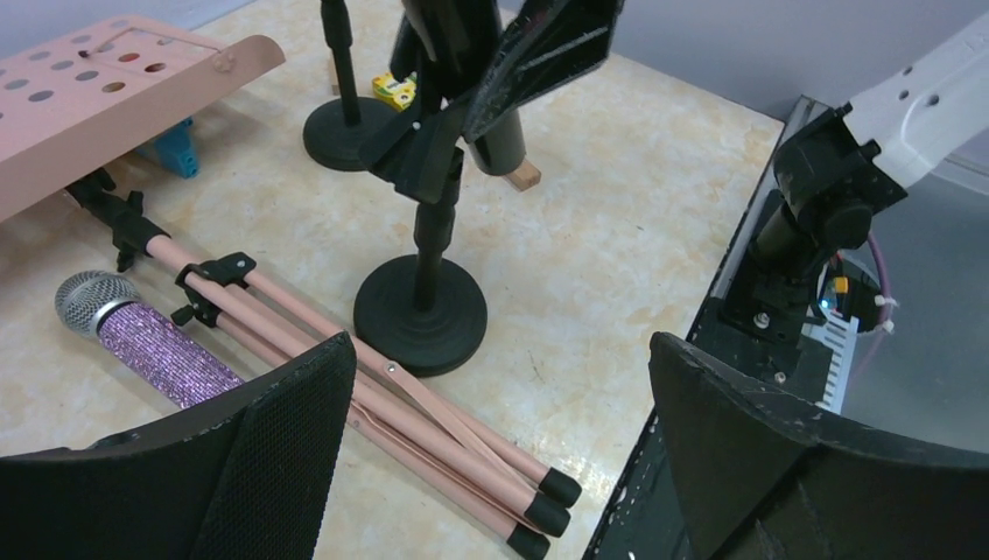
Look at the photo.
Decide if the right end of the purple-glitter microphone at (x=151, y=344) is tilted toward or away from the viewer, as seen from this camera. toward
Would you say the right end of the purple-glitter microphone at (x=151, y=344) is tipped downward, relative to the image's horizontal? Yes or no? yes
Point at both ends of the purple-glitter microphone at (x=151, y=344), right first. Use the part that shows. (x=225, y=401) and (x=66, y=280)
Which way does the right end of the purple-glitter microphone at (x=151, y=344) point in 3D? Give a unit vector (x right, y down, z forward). (0.84, 0.50, -0.23)
